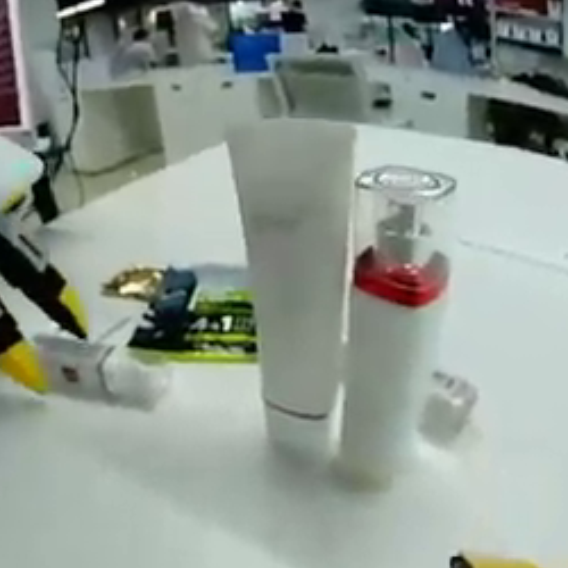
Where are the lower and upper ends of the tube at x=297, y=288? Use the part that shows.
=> x=295, y=458 and x=290, y=119
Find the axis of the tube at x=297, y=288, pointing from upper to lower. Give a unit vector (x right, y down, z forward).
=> [0.02, 0.91, 0.42]
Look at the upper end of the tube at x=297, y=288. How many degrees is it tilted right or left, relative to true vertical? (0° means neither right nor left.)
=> 0°
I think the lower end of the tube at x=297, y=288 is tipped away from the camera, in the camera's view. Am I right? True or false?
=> True
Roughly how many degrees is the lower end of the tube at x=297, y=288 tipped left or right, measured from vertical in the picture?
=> 1° right
